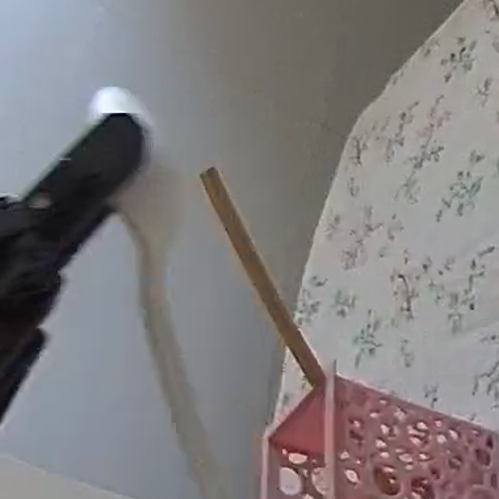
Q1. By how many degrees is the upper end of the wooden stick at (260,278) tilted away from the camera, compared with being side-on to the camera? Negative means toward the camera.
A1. -4

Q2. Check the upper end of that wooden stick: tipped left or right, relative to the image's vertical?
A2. left

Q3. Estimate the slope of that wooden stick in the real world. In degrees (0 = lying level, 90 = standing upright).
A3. 50°

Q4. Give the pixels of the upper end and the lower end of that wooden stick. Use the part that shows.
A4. (204,168) and (321,384)

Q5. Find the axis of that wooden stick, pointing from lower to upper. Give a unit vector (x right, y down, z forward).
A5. [-0.49, -0.87, -0.04]

